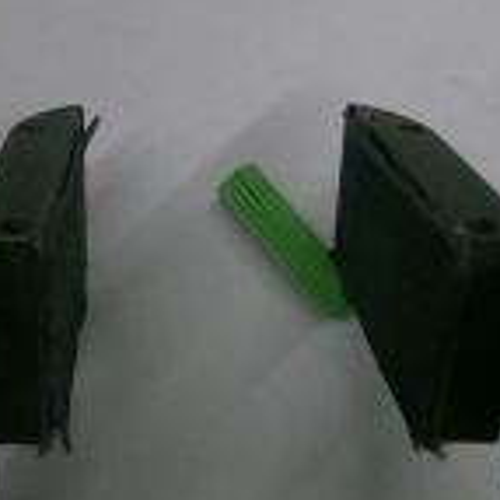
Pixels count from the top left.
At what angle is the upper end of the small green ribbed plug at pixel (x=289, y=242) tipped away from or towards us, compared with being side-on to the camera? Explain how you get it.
Ends: upper (x=233, y=172); lower (x=347, y=316)
Axis, lower to upper (right, down, forward): (-0.61, -0.79, 0.04)
Result: 1° away from us
